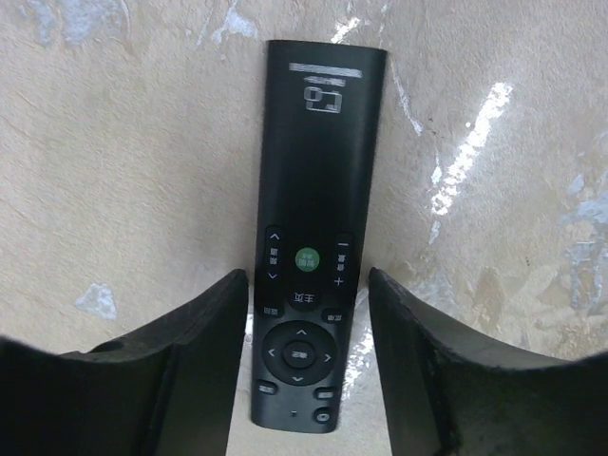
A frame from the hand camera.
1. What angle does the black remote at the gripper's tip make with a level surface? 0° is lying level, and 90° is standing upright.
2 degrees
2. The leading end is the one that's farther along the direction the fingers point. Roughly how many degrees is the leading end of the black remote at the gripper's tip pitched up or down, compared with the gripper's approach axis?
55 degrees up
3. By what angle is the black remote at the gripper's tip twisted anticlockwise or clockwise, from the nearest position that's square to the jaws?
8 degrees clockwise
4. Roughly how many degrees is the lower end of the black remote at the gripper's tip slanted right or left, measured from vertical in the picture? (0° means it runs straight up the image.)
7 degrees left
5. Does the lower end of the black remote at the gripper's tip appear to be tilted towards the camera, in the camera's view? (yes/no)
No
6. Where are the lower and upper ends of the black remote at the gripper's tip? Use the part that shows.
286,430 and 334,43
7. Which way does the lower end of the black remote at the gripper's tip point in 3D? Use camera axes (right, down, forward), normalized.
[-0.11, 0.96, 0.24]
